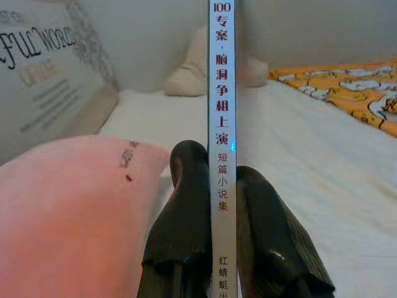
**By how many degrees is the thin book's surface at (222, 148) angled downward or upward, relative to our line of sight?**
7 degrees up

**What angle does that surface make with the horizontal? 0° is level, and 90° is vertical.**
56 degrees

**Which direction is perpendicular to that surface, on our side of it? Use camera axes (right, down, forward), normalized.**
x=-0.16, y=-0.11, z=-0.98

